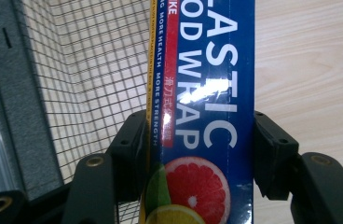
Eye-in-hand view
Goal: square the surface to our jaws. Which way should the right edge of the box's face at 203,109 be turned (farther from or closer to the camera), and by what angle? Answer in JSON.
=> {"turn": "closer", "degrees": 4}
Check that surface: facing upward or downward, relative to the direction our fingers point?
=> Up
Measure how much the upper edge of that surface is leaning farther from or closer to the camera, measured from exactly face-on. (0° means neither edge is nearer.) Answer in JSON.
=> {"direction": "farther", "degrees": 8}
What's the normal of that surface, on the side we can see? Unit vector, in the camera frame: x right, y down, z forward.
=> x=0.05, y=-0.12, z=-0.99
